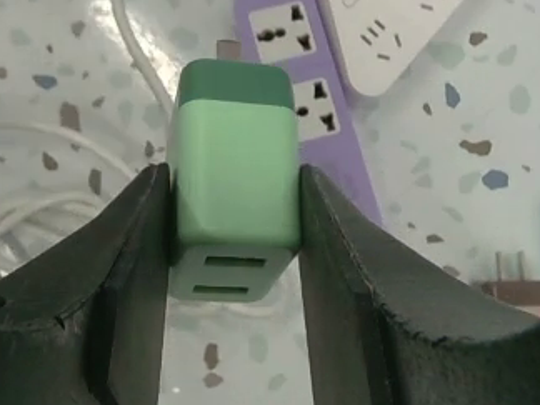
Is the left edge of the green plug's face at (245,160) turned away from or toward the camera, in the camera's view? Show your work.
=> Normal (right, down, forward): [0.21, -0.40, -0.89]
Result: Toward the camera.
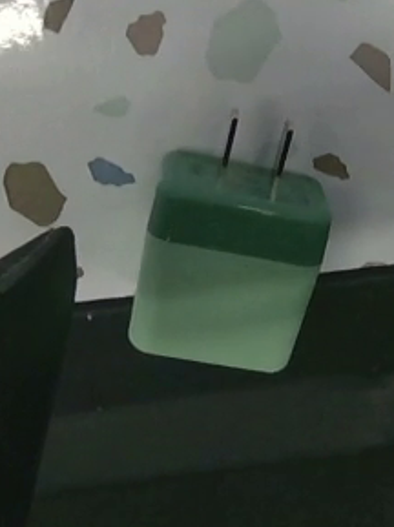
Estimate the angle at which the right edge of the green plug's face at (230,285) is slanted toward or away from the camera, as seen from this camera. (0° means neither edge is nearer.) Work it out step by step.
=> Normal (right, down, forward): [0.00, 0.48, -0.88]
Result: Away from the camera by 3 degrees.
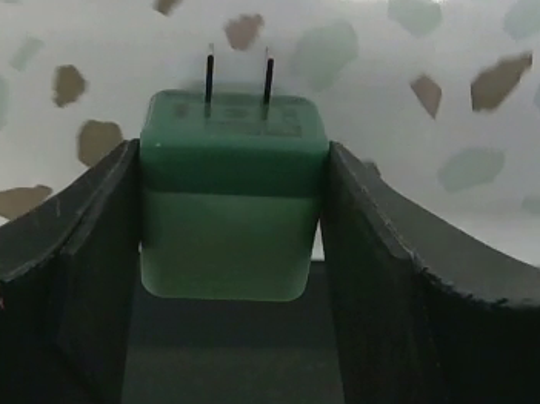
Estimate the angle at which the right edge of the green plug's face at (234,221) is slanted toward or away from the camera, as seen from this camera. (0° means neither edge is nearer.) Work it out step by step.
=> Normal (right, down, forward): [0.07, 0.60, -0.79]
Result: Away from the camera by 2 degrees.
